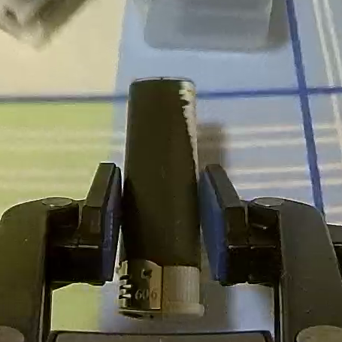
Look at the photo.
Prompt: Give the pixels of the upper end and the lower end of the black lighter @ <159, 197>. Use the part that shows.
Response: <156, 78> and <163, 316>

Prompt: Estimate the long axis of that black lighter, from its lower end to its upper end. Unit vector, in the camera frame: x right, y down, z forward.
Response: [-0.04, -0.84, 0.54]

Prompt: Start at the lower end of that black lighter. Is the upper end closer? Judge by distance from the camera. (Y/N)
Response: N

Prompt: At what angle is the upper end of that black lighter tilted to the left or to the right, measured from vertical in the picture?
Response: left by 2 degrees

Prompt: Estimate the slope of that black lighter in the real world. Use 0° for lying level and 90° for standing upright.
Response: 3 degrees

